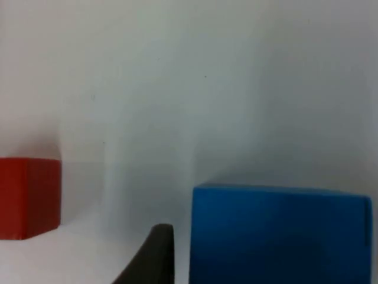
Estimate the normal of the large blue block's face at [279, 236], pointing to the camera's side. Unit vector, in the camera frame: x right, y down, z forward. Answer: [-0.10, -0.17, -0.98]
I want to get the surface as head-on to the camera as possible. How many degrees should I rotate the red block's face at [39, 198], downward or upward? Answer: turn it 1 degree downward
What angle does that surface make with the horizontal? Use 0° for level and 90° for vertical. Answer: 87 degrees
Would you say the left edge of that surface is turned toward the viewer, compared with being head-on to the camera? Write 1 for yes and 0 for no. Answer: 1
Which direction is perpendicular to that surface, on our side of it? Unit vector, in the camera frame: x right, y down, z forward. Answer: [0.99, -0.05, -0.13]
